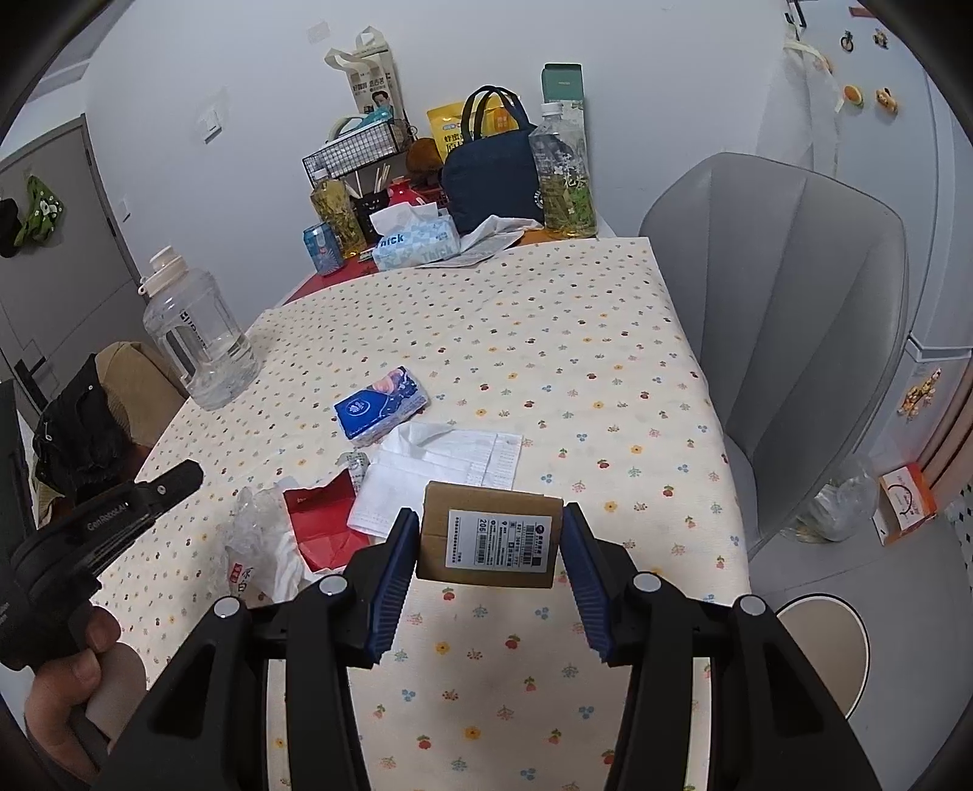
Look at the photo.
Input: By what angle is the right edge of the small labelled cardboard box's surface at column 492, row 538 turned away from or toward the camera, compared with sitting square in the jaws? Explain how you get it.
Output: Normal (right, down, forward): x=0.15, y=-0.30, z=-0.94
Line between the fingertips: x=1.00, y=0.00, z=0.00
Result: Away by 9 degrees
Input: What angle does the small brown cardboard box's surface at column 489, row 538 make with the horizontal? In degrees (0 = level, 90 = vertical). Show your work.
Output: Normal (right, down, forward): x=0.15, y=-0.30, z=-0.94
Up: x=-0.21, y=-0.74, z=-0.64
Result: 38 degrees
